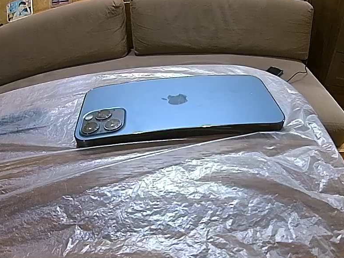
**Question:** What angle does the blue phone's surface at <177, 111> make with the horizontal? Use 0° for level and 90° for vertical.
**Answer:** 0°

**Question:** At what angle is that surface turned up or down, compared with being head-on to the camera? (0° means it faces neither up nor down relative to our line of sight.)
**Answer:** 55° up

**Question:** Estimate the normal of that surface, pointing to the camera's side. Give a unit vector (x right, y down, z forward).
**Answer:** (-0.04, -0.78, -0.63)

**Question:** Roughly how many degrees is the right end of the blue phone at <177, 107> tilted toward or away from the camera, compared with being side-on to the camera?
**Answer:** 5° away from the camera

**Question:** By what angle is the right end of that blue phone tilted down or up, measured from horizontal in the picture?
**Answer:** 5° up

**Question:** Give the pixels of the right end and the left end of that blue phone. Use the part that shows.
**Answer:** <283, 103> and <72, 121>

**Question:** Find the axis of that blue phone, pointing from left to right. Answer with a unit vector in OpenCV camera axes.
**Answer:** (0.99, -0.10, 0.05)

